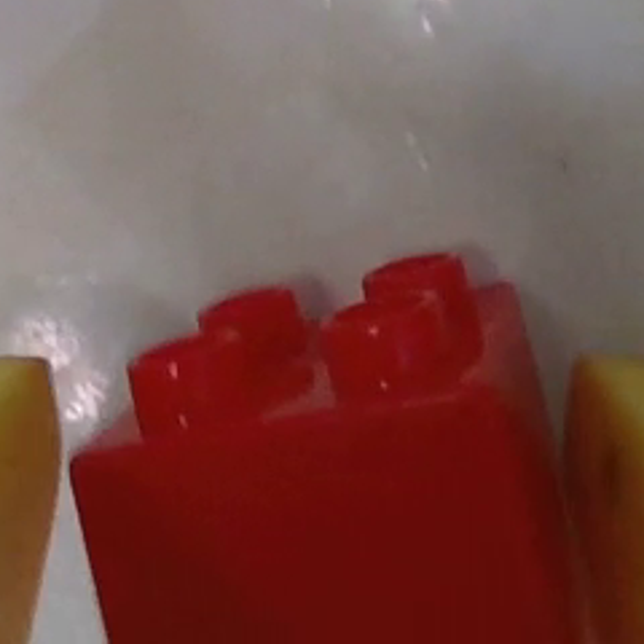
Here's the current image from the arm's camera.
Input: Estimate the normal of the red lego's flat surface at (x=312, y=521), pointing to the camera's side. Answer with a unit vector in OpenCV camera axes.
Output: x=-0.22, y=0.35, z=-0.91
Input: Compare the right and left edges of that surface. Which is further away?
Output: left
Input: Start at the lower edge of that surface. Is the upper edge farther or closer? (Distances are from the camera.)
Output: closer
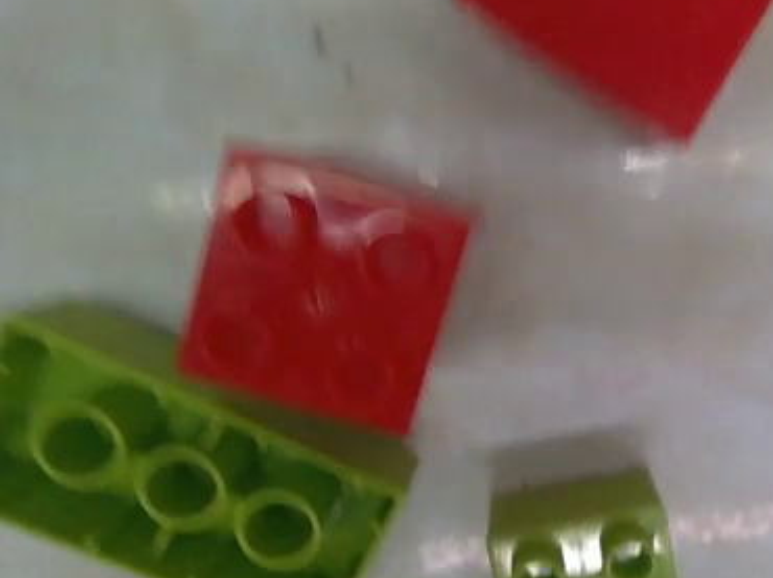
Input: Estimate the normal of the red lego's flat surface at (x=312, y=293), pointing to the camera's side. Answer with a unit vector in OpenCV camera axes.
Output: x=-0.11, y=0.19, z=-0.98
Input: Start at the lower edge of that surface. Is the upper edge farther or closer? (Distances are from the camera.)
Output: closer
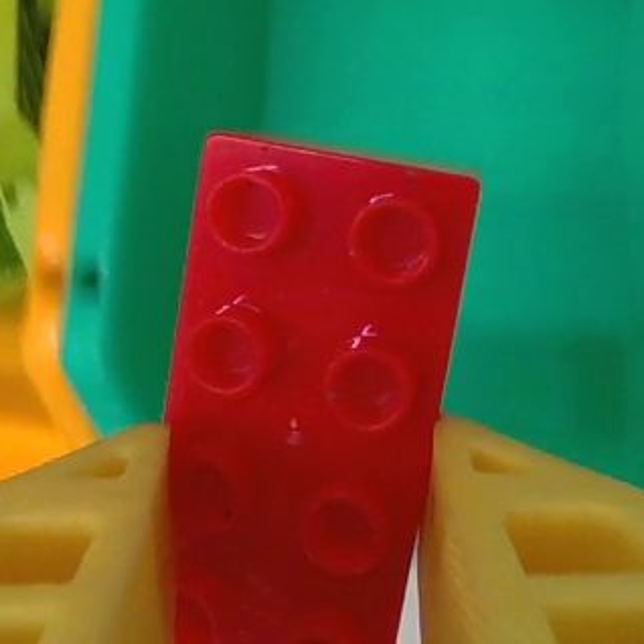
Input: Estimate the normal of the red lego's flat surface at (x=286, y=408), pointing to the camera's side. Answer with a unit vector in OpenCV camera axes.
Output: x=-0.09, y=0.22, z=-0.97
